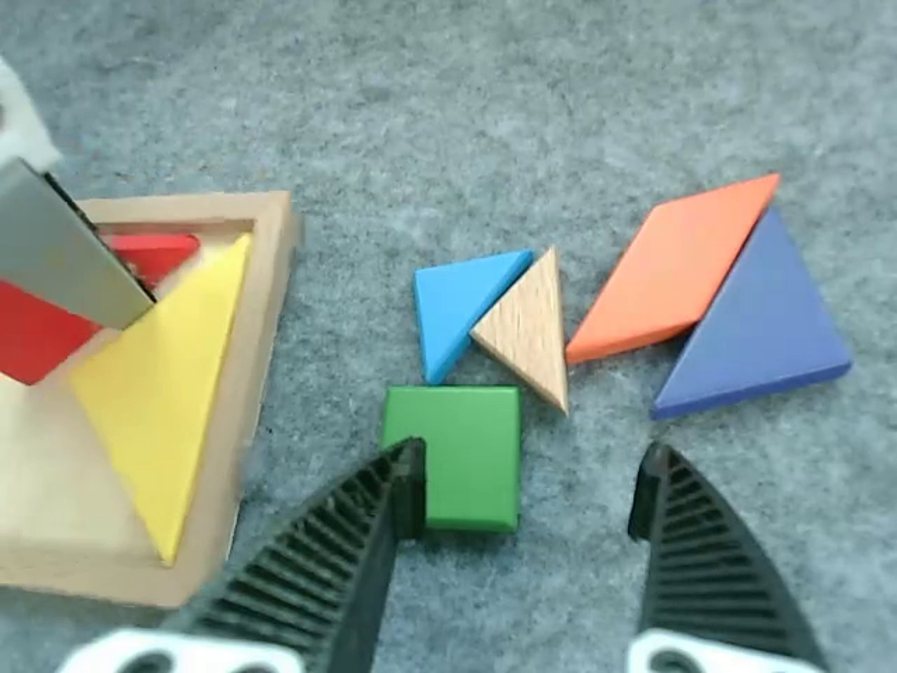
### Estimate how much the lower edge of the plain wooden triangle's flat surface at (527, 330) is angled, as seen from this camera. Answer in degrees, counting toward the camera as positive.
25

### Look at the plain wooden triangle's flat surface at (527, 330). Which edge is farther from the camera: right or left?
left

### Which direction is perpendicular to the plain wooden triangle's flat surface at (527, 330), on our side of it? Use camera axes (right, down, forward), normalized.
(-0.25, -0.41, -0.88)

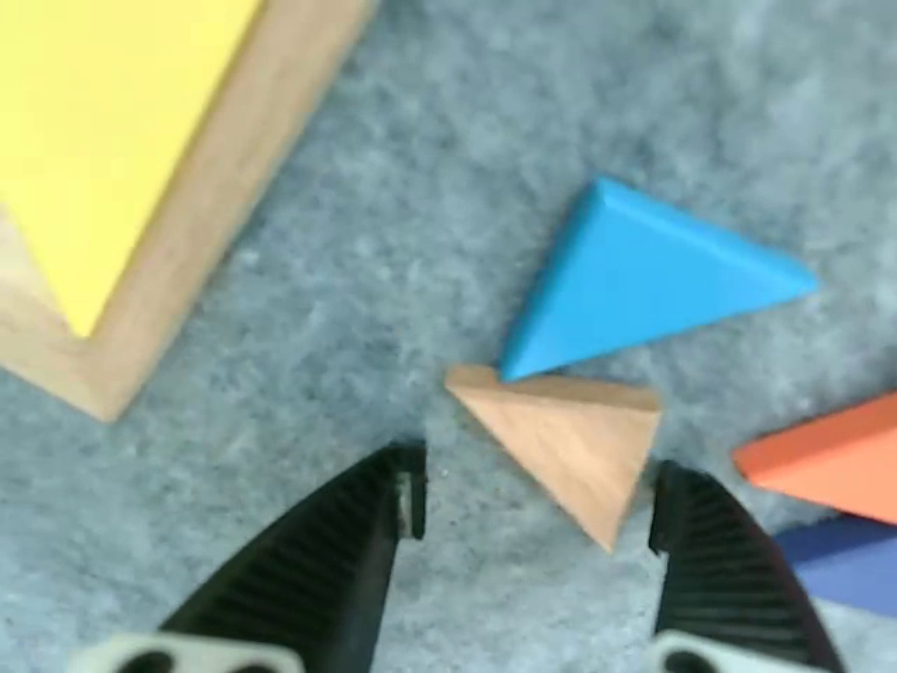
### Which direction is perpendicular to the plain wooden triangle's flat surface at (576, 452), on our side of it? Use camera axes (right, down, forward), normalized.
(-0.07, 0.50, -0.87)

